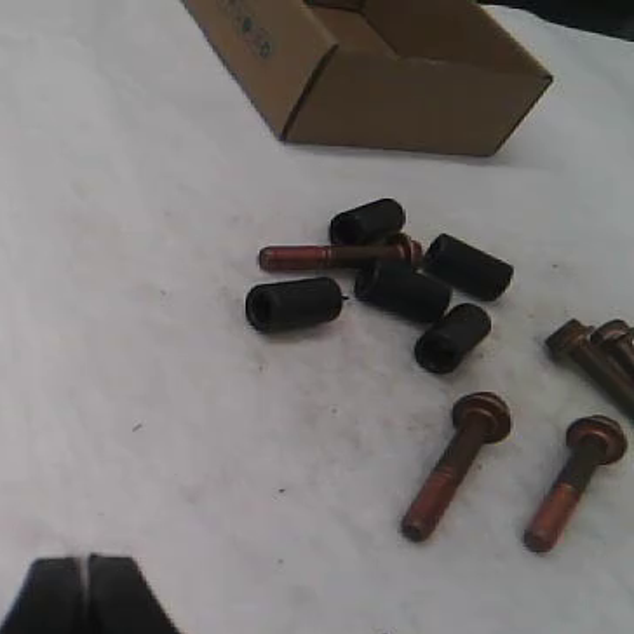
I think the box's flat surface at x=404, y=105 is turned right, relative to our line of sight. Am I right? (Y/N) Y
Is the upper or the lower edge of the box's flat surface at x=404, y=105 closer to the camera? upper
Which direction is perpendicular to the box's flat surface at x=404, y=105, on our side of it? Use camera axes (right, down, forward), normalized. x=0.44, y=0.73, z=-0.52
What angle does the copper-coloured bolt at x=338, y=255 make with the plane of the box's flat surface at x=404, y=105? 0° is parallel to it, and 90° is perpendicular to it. 0°
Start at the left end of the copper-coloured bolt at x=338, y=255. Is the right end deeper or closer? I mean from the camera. deeper
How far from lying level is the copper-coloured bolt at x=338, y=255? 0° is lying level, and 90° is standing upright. 6°
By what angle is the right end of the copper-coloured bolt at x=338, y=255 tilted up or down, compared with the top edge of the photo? up by 5°
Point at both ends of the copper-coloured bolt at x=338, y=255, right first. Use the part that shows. x=422, y=248 and x=258, y=262
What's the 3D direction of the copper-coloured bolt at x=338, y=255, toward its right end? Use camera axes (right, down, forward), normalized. x=0.81, y=-0.09, z=0.58
